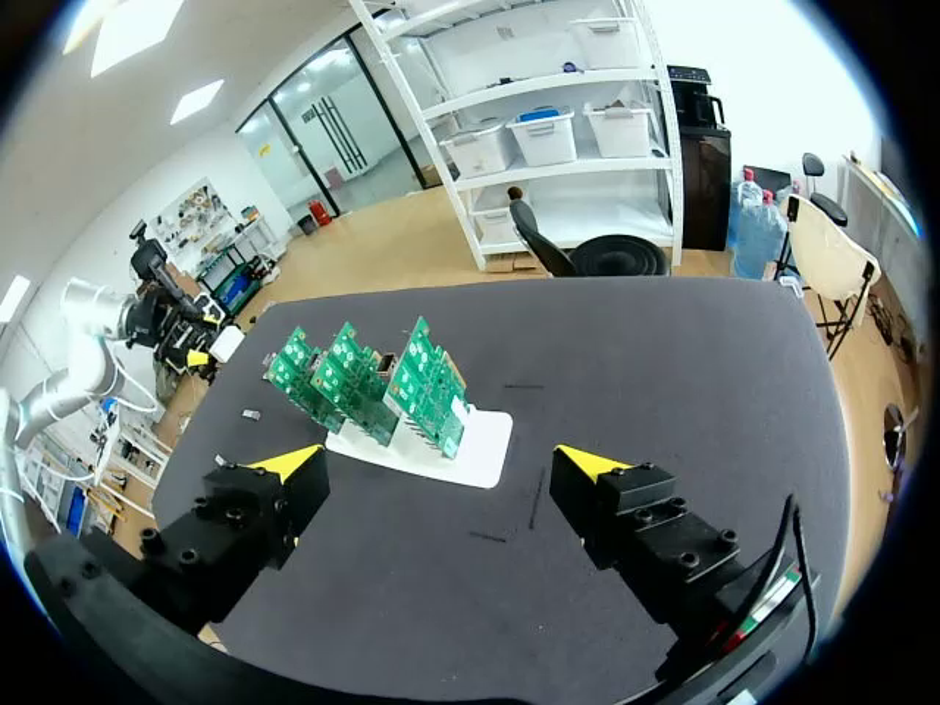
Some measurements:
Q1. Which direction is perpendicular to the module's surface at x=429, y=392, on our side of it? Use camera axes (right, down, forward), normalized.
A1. x=0.91, y=-0.01, z=-0.41

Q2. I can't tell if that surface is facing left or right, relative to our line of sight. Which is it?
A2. Right.

